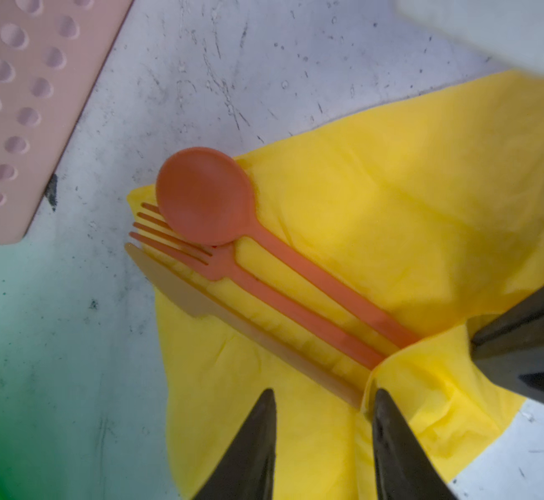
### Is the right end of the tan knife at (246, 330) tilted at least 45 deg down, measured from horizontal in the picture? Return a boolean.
false

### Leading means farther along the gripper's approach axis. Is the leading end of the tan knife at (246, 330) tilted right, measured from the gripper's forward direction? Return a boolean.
false

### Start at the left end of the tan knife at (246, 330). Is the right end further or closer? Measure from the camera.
closer

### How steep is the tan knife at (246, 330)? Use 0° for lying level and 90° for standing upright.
0 deg

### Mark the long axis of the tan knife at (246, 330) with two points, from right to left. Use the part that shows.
(362, 400) and (118, 252)

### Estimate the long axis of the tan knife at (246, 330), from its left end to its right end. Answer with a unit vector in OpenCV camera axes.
(0.84, 0.43, -0.34)

